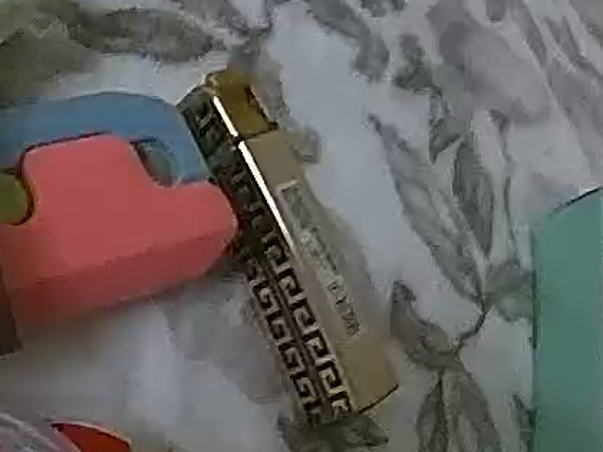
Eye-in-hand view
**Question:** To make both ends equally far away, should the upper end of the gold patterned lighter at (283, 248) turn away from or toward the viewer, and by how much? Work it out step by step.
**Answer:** Ends: upper (206, 77); lower (347, 425)
Axis, lower to upper (right, down, forward): [-0.39, -0.92, 0.02]
Result: 0°

